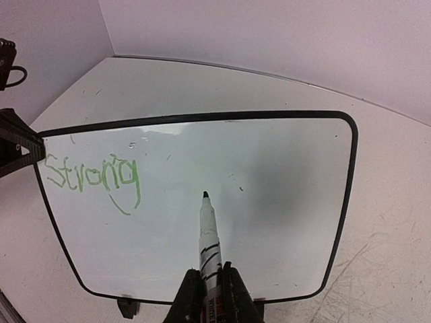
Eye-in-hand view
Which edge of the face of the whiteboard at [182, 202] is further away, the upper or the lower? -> lower
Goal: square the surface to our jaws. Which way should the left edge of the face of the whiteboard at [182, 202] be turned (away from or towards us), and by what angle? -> turn it 2° towards us
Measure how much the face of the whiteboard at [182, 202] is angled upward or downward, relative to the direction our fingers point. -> 8° up
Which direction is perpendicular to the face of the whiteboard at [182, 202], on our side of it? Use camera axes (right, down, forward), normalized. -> x=-0.01, y=0.32, z=-0.95
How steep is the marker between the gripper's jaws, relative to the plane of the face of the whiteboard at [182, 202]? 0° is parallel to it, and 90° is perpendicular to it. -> 83°
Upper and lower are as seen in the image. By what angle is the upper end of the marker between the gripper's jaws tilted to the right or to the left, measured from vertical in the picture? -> 4° left
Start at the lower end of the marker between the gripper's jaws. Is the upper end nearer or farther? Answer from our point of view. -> farther
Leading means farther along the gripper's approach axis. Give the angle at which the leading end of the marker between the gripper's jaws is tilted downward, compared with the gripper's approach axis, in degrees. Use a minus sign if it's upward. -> 2
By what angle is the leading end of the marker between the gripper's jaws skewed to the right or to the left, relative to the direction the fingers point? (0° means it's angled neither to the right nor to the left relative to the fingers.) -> 3° left
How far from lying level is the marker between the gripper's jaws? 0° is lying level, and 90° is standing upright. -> 27°
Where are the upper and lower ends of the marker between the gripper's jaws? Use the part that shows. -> [206, 191] and [214, 322]
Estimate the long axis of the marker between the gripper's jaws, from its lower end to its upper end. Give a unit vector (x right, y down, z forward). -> x=-0.07, y=-0.41, z=0.91
